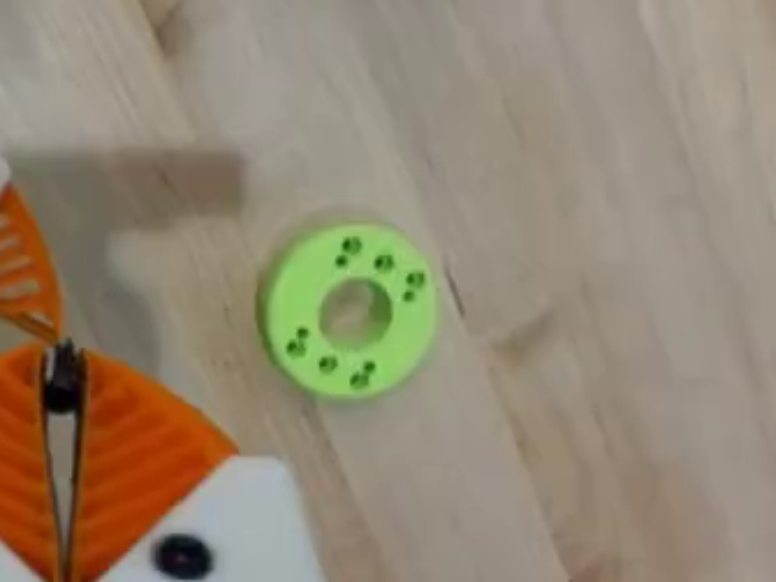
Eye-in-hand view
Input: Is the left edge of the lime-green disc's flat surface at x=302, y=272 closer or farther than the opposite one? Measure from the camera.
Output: Closer.
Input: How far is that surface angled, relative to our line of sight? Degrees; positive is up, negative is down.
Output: -7
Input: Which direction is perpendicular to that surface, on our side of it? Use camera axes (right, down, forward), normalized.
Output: x=0.41, y=0.14, z=-0.90
